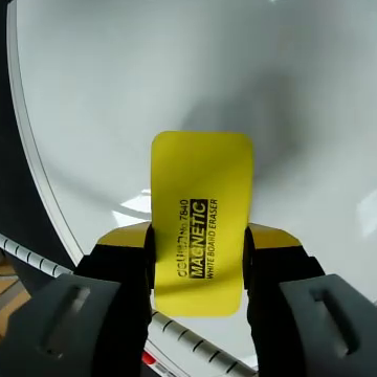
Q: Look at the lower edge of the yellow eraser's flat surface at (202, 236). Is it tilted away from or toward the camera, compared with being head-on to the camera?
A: Away
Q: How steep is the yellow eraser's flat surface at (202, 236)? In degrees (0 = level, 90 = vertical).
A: 1 deg
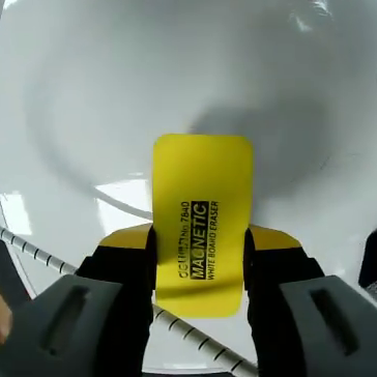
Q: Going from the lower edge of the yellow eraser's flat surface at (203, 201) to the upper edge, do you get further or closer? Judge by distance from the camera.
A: Closer
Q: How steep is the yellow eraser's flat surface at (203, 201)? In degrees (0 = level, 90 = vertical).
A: 8 deg
